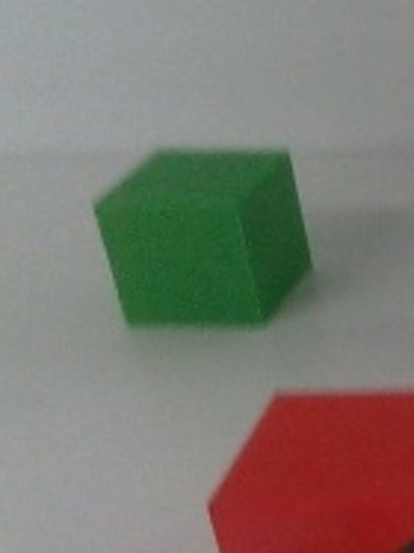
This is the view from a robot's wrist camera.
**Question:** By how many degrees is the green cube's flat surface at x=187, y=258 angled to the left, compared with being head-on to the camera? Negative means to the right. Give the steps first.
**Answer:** Normal (right, down, forward): x=-0.33, y=0.44, z=-0.84
Result: 22

